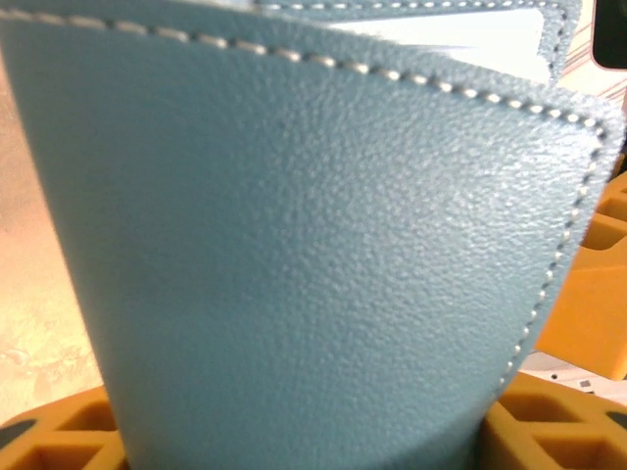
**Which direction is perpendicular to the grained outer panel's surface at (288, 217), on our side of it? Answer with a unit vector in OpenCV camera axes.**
[0.09, 0.24, -0.97]

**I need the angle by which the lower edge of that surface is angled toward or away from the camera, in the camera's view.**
11° away

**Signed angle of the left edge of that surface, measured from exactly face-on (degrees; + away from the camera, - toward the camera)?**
-2

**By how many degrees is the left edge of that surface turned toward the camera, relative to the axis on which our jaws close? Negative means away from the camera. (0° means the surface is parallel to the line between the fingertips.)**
5

